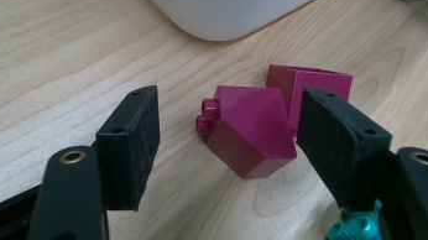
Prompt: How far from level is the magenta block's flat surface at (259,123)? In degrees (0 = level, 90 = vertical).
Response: 2 degrees

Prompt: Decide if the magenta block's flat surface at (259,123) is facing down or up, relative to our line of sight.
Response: up

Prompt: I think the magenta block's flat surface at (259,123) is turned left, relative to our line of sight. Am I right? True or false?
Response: false

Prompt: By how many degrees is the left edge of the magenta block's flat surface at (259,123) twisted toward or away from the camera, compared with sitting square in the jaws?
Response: toward by 9 degrees

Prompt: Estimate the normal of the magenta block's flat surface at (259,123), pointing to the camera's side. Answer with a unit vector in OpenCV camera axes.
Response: x=0.20, y=-0.42, z=-0.89

